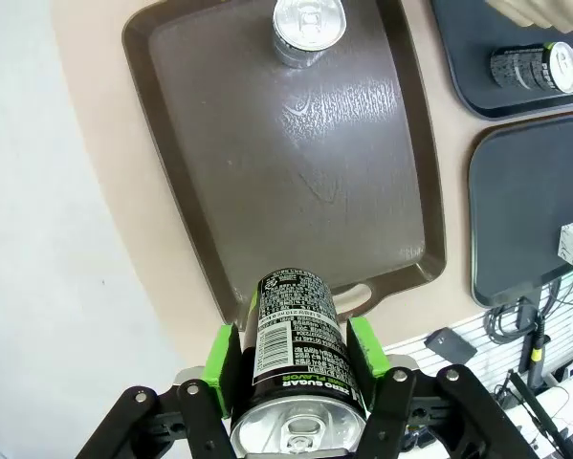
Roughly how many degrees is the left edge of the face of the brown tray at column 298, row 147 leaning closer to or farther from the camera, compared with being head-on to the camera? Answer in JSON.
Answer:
{"direction": "closer", "degrees": 6}
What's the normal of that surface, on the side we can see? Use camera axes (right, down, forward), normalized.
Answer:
x=0.07, y=0.37, z=-0.93
